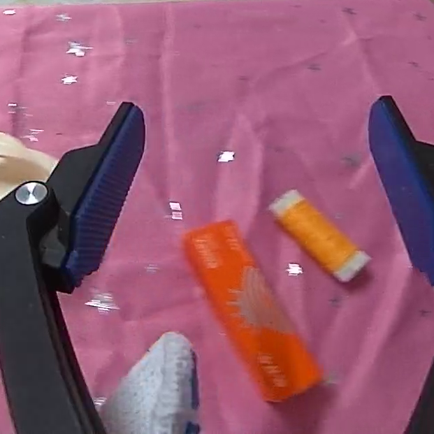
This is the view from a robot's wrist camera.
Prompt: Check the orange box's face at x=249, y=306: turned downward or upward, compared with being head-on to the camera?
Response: Upward

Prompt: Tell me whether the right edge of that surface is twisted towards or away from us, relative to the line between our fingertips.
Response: Away from us

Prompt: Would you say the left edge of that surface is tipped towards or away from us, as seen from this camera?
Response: Towards us

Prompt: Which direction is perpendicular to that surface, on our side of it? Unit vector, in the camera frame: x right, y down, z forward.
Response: x=0.15, y=-0.37, z=-0.92

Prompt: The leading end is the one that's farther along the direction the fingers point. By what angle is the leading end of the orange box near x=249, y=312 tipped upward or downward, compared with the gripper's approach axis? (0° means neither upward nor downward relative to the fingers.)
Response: 30 deg upward

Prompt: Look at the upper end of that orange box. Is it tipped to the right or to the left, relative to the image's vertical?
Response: To the left

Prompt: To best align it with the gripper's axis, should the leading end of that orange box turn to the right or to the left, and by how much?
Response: Turn it 31 deg to the right

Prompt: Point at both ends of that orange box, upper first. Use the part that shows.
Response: x=201, y=225 and x=302, y=393

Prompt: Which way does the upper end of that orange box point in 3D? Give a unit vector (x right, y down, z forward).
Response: x=-0.43, y=-0.86, z=0.27

